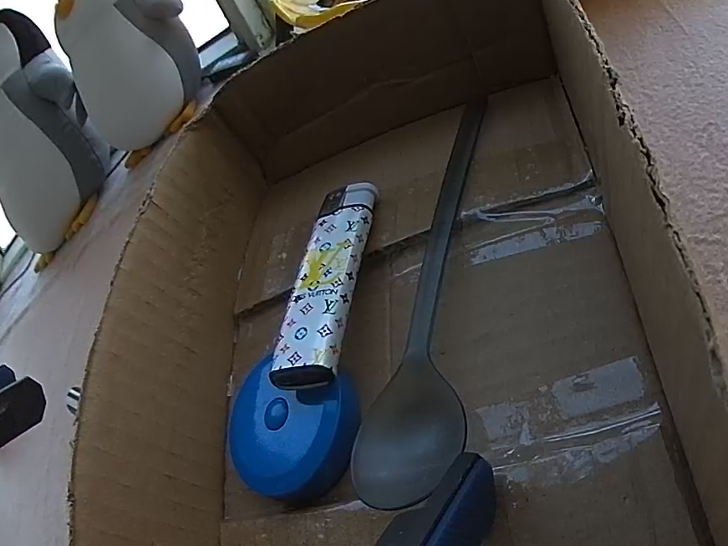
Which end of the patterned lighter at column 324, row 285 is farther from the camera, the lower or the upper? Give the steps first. Ends: upper column 359, row 178; lower column 299, row 393
Axis, lower to upper (right, down, forward): (0.18, -0.74, 0.65)
Result: Upper.
